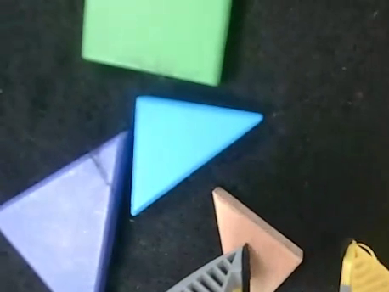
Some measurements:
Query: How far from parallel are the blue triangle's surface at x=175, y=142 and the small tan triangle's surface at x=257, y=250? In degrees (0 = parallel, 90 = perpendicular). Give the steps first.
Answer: Normal (right, down, forward): [-0.13, 0.17, -0.98]
Other normal: [-0.22, 0.25, -0.94]
Result: 7°.
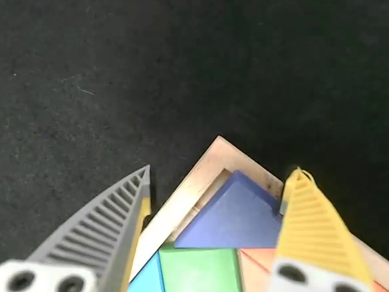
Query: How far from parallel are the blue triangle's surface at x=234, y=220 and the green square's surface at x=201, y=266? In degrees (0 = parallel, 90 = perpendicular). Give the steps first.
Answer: Normal (right, down, forward): [-0.06, 0.27, -0.96]
Other normal: [-0.08, 0.24, -0.97]
Result: 2°.
